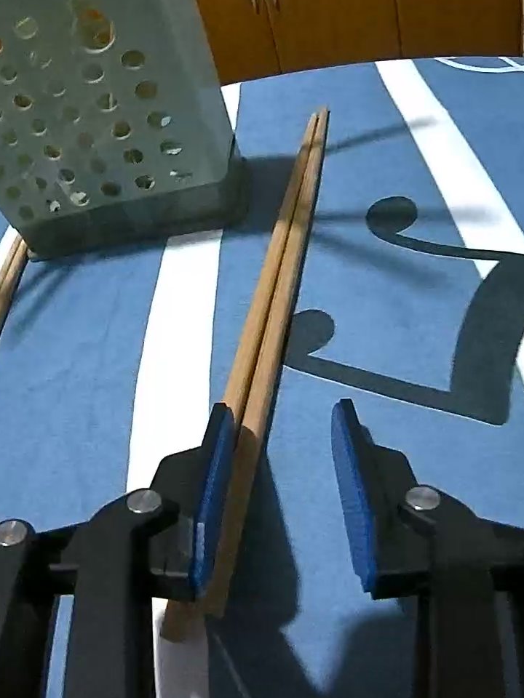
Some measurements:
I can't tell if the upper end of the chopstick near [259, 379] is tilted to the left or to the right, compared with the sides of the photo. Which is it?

Right.

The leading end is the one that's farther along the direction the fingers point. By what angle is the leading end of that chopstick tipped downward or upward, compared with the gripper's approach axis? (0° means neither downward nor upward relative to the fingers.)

Up by 37 degrees.

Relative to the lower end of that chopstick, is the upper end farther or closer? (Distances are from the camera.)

Farther.

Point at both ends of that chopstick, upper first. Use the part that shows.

[315, 105] and [205, 649]

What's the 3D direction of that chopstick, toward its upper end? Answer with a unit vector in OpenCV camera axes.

(0.17, -0.84, 0.51)

